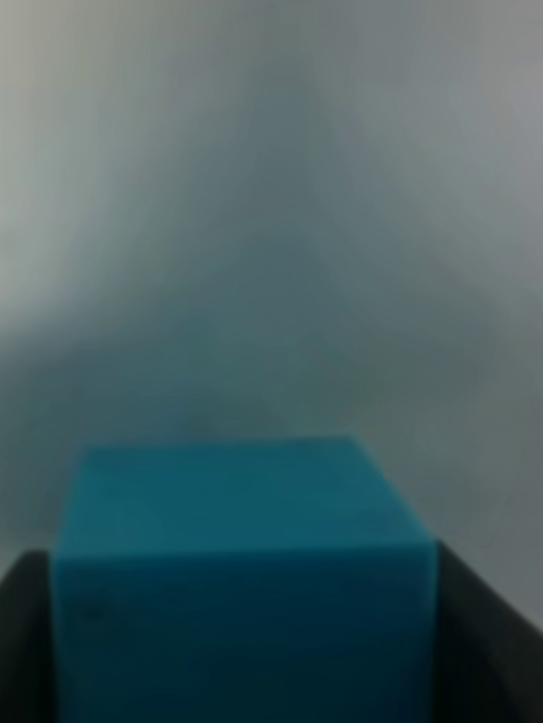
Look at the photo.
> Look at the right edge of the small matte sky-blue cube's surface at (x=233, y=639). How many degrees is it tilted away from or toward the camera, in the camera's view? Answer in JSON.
{"direction": "away", "degrees": 7}
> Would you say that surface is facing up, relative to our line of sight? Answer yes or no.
No.
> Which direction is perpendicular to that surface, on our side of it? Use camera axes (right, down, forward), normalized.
x=0.15, y=0.07, z=-0.99
